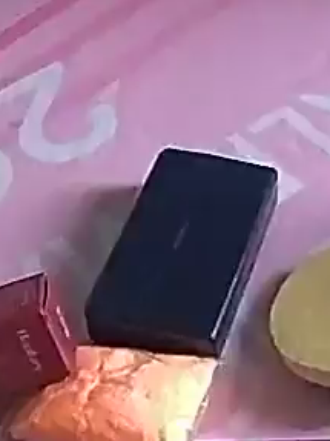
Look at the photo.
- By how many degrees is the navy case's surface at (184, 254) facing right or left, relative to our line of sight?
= 4° left
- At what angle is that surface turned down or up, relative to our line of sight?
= 41° up
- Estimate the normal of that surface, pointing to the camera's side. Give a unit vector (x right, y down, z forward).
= (-0.07, -0.68, -0.73)
